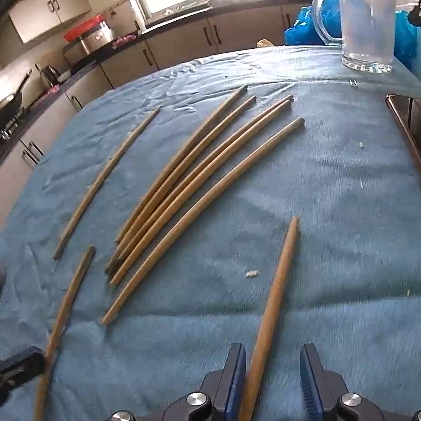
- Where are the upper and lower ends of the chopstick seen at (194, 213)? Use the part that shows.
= (302, 118) and (102, 324)
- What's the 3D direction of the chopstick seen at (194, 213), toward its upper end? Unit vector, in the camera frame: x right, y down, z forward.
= x=0.67, y=-0.69, z=0.28
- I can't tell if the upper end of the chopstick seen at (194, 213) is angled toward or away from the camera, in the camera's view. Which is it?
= Away.
